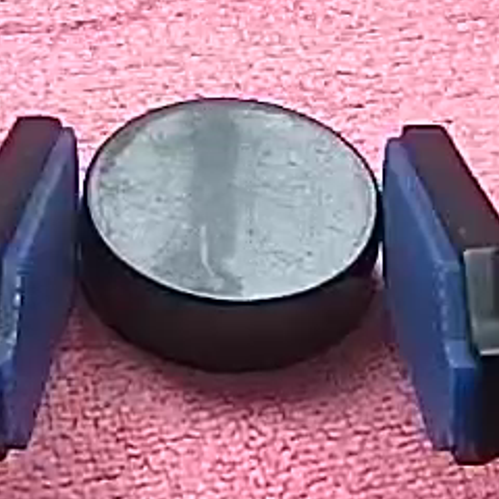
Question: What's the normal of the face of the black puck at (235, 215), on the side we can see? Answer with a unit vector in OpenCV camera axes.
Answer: x=0.10, y=-0.61, z=-0.79

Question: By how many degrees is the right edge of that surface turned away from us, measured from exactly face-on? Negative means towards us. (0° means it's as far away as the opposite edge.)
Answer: 7

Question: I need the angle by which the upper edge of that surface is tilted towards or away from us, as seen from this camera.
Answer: Away by 39 degrees.

